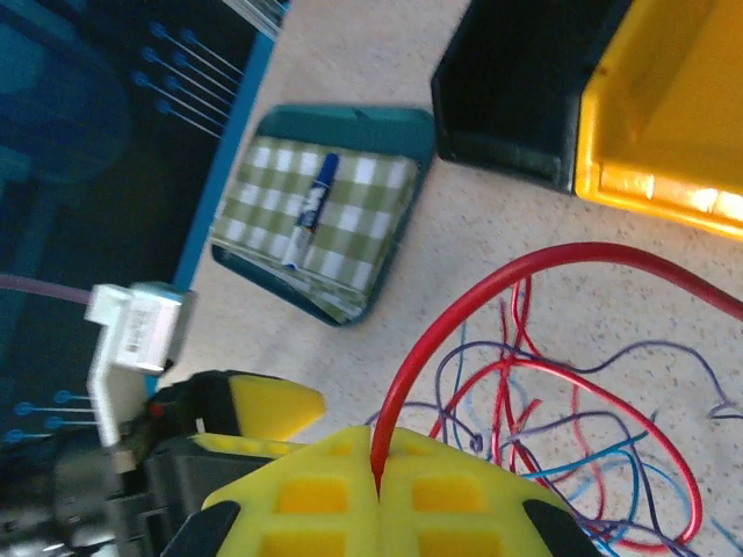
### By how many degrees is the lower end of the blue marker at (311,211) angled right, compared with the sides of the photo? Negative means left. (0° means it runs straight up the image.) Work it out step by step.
Ends: lower (289,268); upper (334,153)
Result: -21

